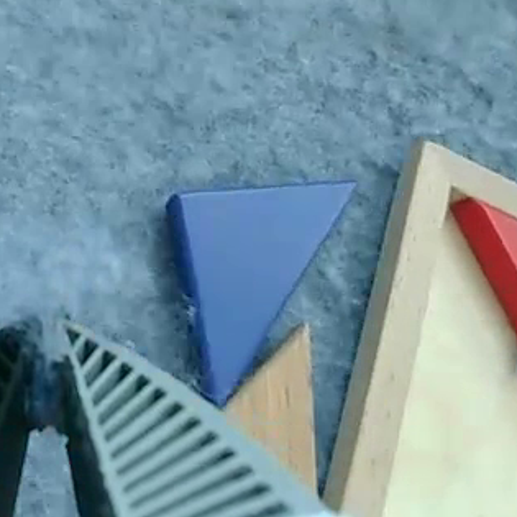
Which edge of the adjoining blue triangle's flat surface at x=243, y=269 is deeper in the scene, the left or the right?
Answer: right
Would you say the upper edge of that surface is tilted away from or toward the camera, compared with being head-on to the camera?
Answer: away
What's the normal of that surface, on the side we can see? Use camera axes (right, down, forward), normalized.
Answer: (0.44, -0.24, -0.87)
